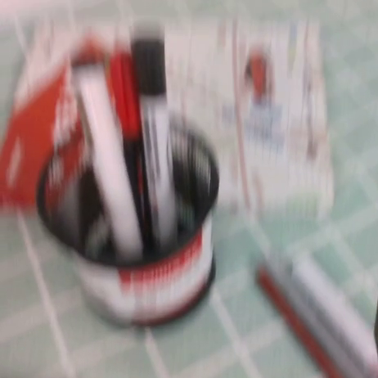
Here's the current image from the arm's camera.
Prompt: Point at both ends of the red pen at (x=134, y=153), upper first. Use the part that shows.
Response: (x=118, y=51) and (x=148, y=249)

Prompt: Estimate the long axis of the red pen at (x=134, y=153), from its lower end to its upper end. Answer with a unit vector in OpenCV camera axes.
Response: (-0.10, -0.93, -0.36)

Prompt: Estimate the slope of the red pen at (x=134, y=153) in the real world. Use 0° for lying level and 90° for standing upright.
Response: 58°

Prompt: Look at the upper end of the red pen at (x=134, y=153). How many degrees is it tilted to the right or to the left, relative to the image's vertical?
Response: 9° left

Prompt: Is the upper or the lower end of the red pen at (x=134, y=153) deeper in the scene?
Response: lower

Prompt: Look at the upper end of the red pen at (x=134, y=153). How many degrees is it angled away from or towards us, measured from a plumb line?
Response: 32° away

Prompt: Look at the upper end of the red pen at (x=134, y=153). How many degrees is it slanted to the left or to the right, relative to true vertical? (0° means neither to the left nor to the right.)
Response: 5° right

